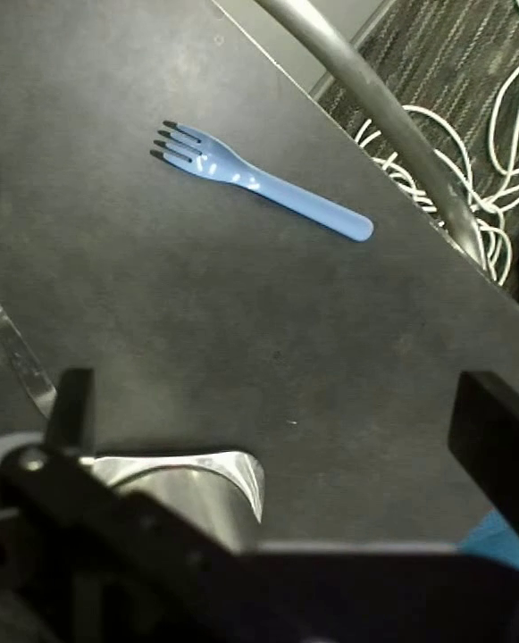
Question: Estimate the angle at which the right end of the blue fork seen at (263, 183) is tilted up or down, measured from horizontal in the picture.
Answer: 26° down.

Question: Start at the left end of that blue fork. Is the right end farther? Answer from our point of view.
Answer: Yes.

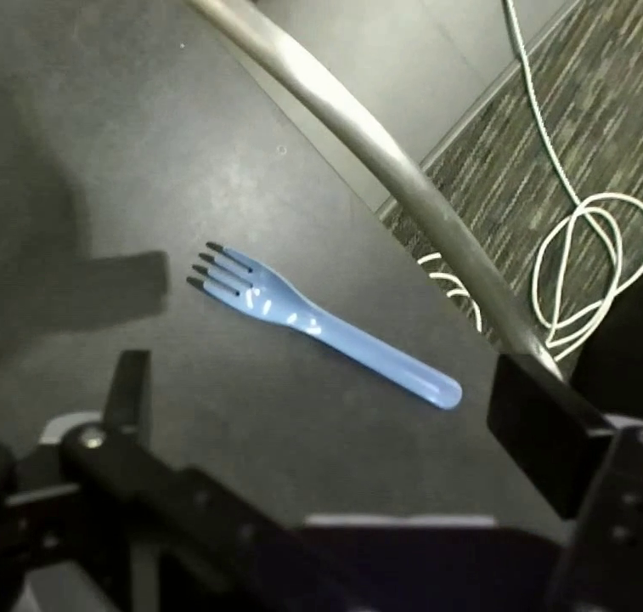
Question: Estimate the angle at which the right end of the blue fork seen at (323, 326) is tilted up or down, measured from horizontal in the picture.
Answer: 29° down.

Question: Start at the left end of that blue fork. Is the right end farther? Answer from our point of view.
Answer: Yes.

